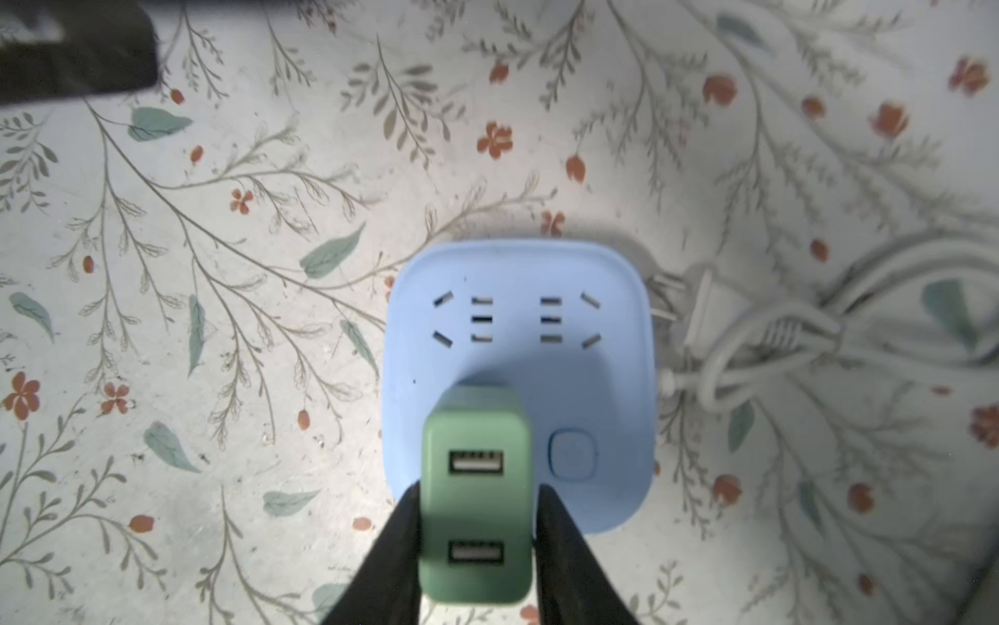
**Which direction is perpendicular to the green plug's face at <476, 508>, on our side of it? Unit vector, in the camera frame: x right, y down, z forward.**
(0.05, -0.03, -1.00)

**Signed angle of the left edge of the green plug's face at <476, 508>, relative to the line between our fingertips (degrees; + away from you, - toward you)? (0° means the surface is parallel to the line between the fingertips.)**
1

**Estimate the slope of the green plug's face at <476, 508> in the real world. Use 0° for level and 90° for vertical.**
3°.

